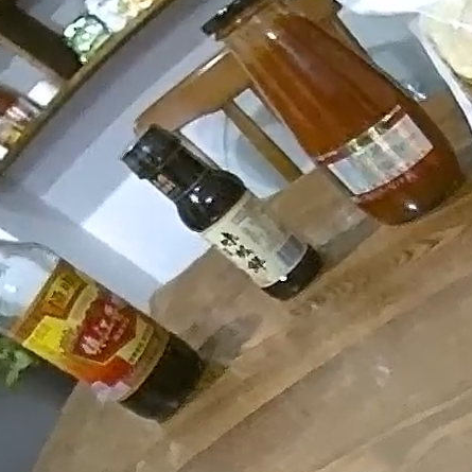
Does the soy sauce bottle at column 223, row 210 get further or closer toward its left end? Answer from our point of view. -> Closer.
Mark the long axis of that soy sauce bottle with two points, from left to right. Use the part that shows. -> column 138, row 137 and column 306, row 287
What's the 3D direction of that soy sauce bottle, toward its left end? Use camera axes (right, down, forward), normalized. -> x=-0.71, y=-0.69, z=-0.18
